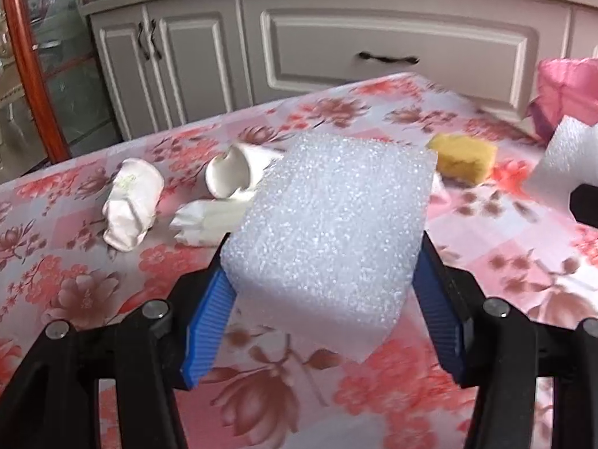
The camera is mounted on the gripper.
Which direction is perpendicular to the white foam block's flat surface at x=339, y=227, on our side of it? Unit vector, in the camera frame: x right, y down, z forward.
[-0.05, -0.60, -0.80]
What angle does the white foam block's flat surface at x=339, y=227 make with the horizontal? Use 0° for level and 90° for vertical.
11°.
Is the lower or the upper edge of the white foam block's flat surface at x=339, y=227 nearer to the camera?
Lower.
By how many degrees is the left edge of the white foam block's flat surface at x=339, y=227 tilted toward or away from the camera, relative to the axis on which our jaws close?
0°.
